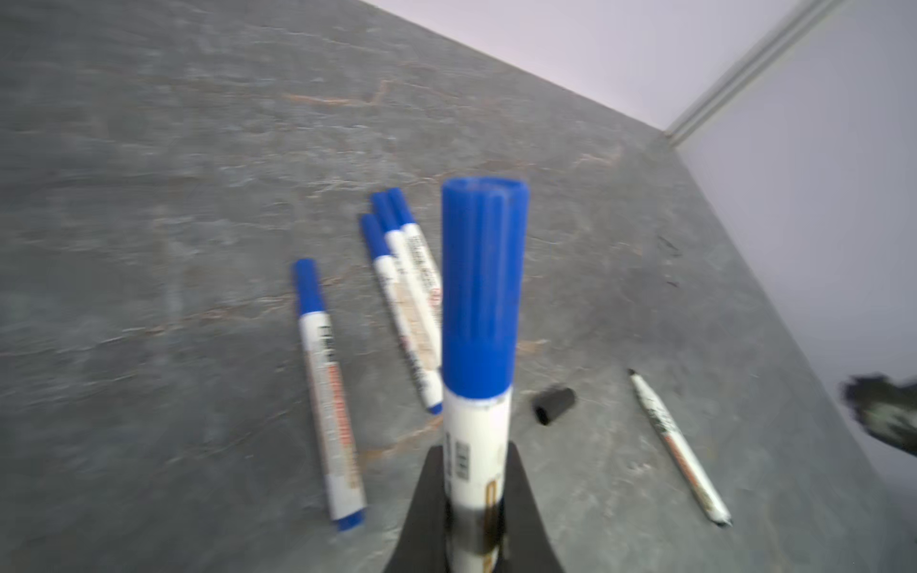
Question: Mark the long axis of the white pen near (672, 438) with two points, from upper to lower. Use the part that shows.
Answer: (630, 368) and (726, 526)

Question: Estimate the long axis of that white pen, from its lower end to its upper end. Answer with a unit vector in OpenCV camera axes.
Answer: x=-0.46, y=-0.85, z=0.26

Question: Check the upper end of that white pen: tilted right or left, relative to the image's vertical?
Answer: left

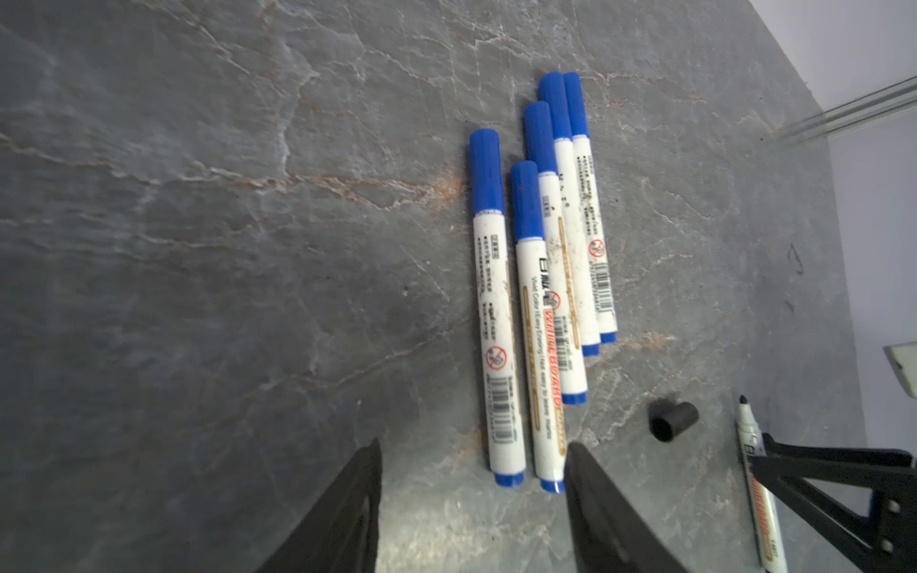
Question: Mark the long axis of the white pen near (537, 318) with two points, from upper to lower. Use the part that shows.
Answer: (522, 161) and (553, 492)

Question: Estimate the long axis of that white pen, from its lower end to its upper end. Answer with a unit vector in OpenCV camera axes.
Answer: x=-0.07, y=-0.99, z=0.09

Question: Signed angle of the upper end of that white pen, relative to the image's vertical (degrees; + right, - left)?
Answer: -5

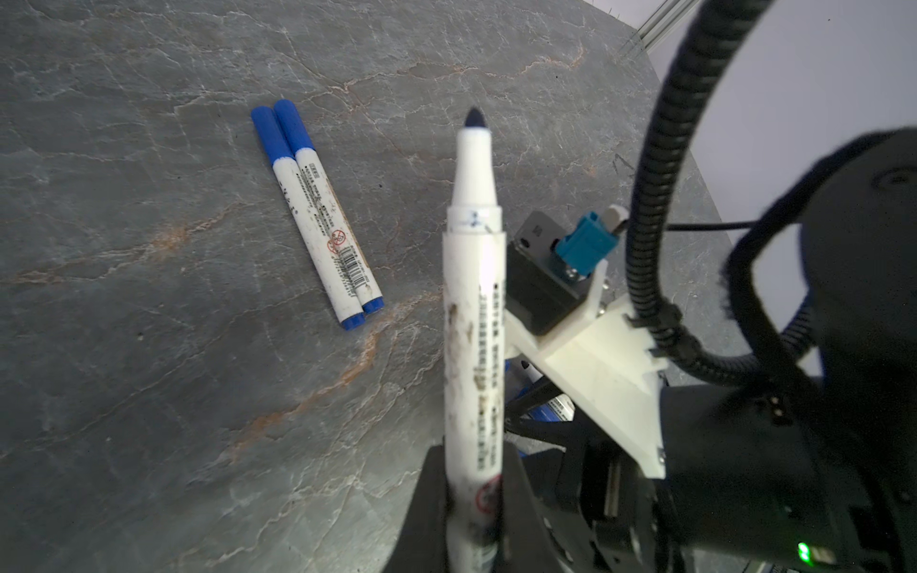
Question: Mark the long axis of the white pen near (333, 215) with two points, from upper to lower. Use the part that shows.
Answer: (280, 100) and (376, 310)

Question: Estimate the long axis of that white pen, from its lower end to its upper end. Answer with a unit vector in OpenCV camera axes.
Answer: x=-0.46, y=-0.88, z=0.08

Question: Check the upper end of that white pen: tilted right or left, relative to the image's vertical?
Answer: left

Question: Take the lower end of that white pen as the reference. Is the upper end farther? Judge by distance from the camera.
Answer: yes

